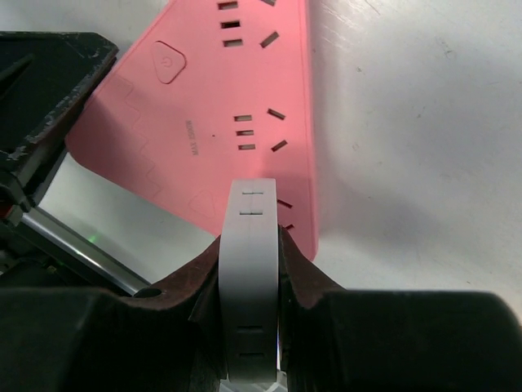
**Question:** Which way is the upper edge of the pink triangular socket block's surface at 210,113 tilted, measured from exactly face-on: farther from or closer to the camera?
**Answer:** closer to the camera

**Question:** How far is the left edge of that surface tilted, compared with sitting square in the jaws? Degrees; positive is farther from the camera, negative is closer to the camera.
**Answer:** 6

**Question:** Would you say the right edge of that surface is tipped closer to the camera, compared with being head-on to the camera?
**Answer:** yes

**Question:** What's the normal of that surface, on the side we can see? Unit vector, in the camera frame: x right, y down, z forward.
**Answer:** (-0.13, 0.44, -0.89)

